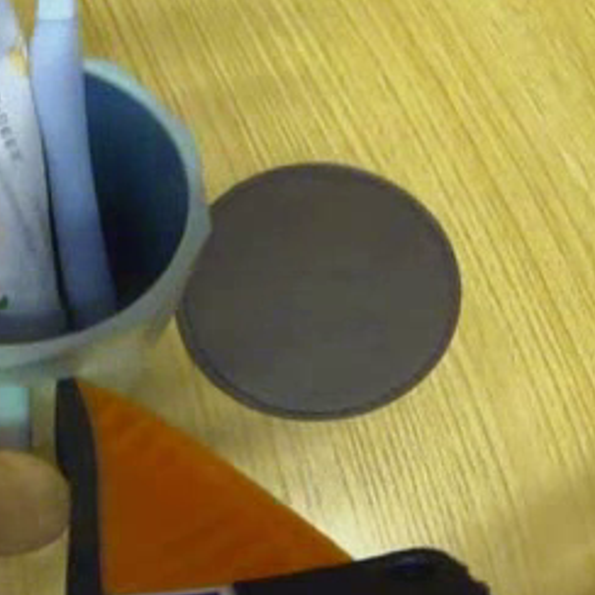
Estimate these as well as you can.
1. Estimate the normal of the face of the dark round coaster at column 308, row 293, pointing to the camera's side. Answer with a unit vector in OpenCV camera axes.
x=0.23, y=-0.24, z=-0.94
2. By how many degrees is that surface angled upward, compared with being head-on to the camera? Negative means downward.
15
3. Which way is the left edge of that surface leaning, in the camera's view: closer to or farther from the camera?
Closer to the camera
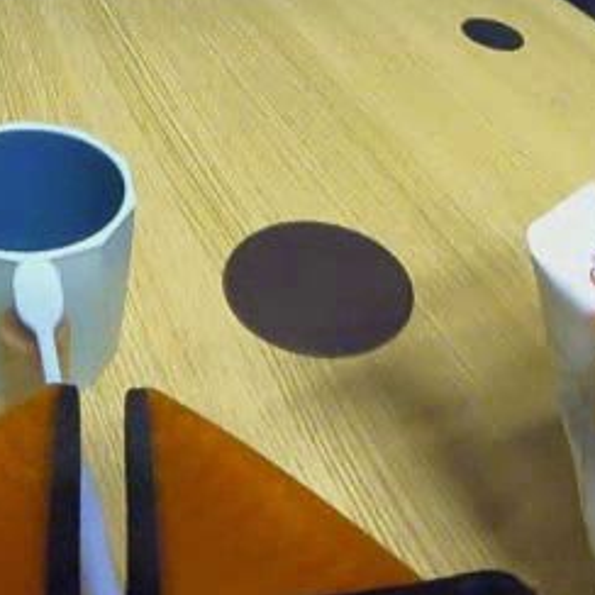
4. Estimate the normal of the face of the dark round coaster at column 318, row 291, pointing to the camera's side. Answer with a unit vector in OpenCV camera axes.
x=0.23, y=-0.61, z=-0.76
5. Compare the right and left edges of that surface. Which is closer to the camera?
The left edge
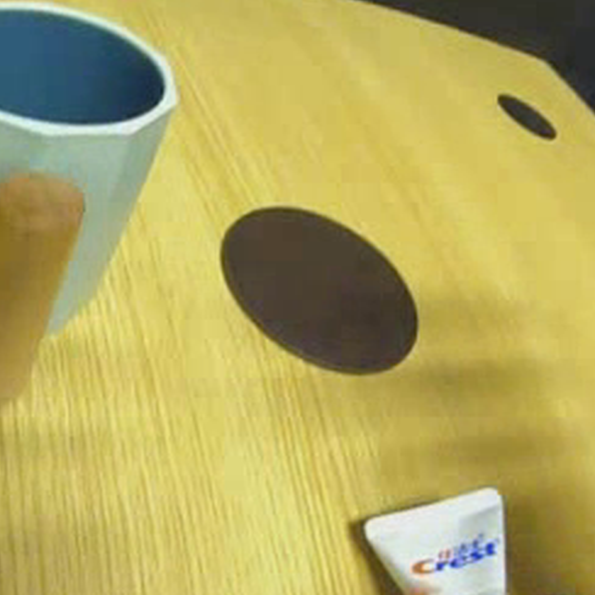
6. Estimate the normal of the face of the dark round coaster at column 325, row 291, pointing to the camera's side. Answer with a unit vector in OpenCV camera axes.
x=0.45, y=-0.60, z=-0.66
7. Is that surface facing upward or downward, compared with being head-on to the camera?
Upward
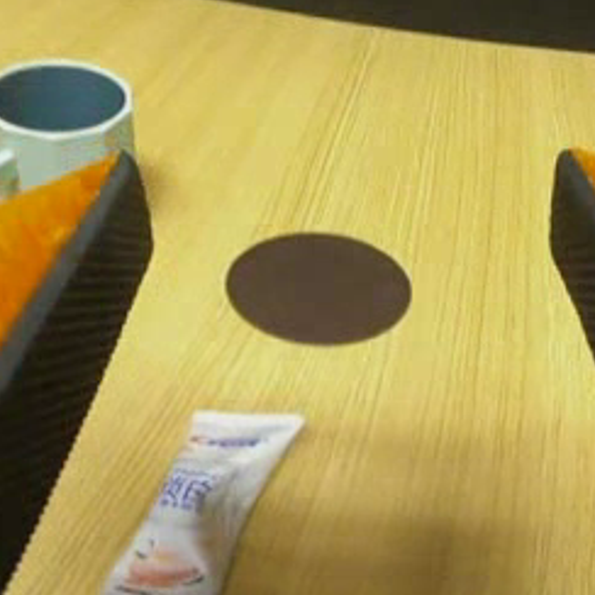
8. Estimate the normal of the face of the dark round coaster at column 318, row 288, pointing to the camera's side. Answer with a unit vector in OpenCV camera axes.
x=0.12, y=-0.65, z=-0.75
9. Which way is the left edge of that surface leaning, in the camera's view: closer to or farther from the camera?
Closer to the camera
